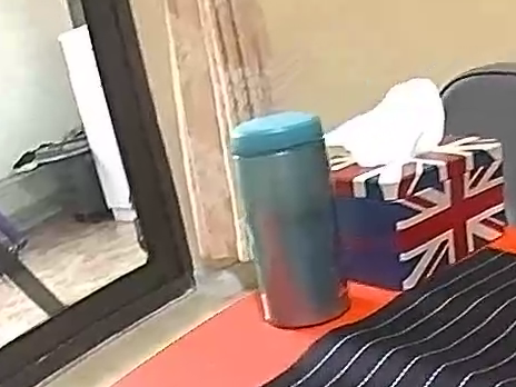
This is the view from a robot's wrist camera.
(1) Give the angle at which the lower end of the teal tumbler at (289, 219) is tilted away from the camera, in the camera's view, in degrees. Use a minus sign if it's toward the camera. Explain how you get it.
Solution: Ends: lower (310, 325); upper (268, 114)
Axis, upper to lower (right, down, forward): x=0.21, y=0.94, z=0.25
Result: 18
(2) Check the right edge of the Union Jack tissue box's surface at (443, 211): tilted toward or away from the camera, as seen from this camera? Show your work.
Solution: Normal (right, down, forward): x=0.67, y=0.06, z=-0.74
Result: away from the camera
